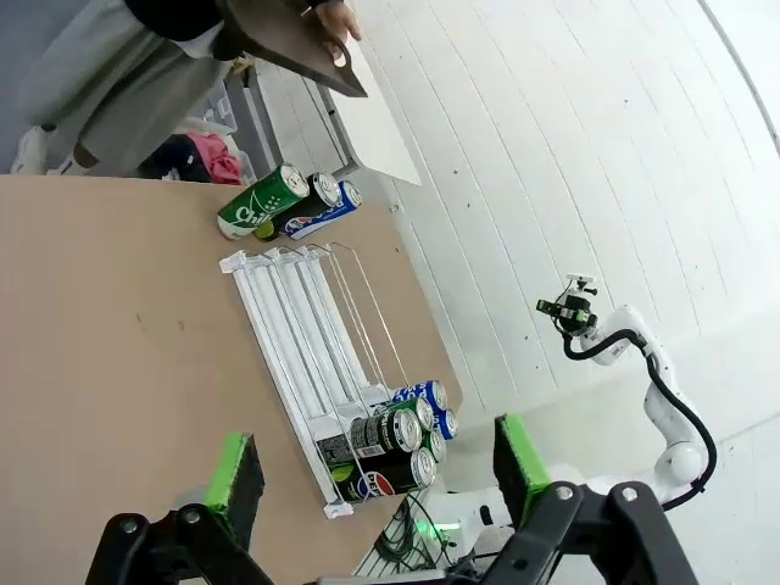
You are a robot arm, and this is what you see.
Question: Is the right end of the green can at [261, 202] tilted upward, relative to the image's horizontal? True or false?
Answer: True

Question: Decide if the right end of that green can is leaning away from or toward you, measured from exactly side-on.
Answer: Toward

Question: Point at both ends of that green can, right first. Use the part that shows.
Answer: [302, 174] and [221, 231]

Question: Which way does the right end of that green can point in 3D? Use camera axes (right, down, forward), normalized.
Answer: x=0.84, y=-0.39, z=-0.38

